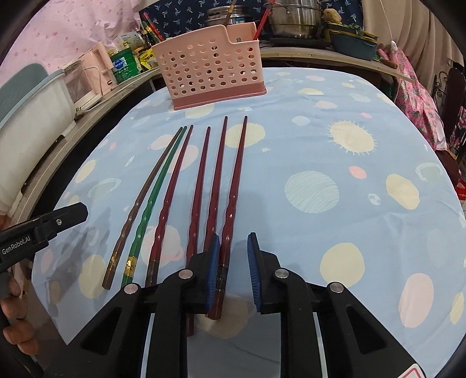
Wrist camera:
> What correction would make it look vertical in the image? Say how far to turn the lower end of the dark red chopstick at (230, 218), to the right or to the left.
turn it 9 deg right
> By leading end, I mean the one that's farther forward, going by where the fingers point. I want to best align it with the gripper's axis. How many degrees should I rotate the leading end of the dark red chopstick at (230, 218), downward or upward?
turn it 39 deg down
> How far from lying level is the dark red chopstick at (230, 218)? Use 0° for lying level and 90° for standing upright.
0 deg
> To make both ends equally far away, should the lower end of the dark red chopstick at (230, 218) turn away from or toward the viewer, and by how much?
turn it 41 deg away from the viewer
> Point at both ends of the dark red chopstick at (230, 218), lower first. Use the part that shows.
(215, 319) and (245, 116)
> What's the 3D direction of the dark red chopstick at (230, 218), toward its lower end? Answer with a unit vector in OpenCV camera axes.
[-0.12, 0.78, -0.61]
